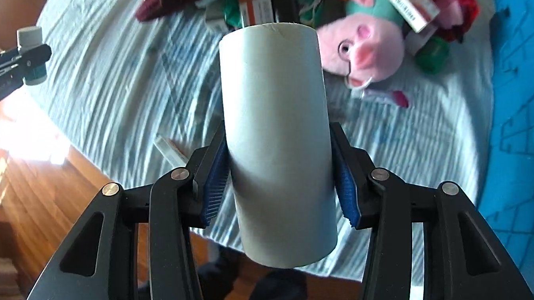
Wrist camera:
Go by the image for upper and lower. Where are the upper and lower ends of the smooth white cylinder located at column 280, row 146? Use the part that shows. column 270, row 23 and column 292, row 267
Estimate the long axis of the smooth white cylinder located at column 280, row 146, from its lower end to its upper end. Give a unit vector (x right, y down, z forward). [-0.08, -0.99, -0.14]
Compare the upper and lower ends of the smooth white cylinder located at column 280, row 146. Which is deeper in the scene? the lower end
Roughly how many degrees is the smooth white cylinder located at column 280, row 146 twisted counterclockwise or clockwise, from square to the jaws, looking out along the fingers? counterclockwise by 6°
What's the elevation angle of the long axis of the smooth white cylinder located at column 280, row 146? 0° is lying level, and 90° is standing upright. 13°
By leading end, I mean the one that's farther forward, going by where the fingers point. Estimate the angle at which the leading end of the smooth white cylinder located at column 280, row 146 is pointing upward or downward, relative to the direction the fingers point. upward by 63°
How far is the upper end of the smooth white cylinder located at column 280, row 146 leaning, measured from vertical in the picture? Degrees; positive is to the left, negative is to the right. 5
